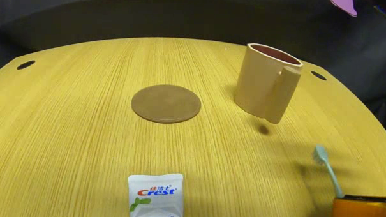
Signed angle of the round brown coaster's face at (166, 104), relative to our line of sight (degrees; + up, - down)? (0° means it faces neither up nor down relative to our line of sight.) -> 53
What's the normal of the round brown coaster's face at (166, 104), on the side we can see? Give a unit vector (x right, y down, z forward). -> (0.13, -0.79, -0.60)
